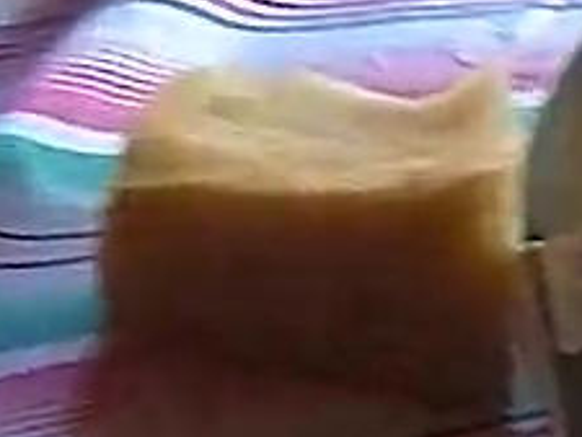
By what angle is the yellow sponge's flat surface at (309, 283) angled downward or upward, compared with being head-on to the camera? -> Down by 39°
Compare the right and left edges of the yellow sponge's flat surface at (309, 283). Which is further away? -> Left
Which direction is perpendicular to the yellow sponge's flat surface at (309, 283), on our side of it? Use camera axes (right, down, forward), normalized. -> [-0.17, 0.58, -0.79]
